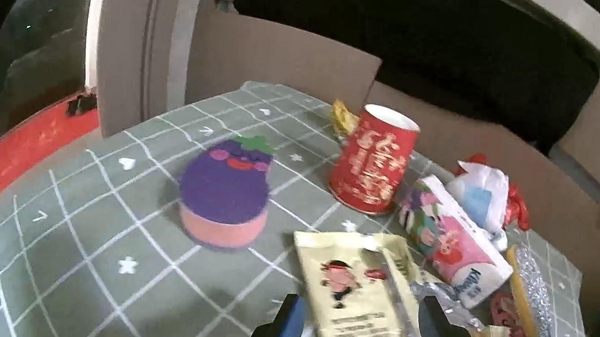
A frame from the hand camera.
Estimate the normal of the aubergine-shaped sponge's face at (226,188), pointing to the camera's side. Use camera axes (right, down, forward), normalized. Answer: [0.21, -0.78, -0.59]
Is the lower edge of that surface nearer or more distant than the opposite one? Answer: Nearer.
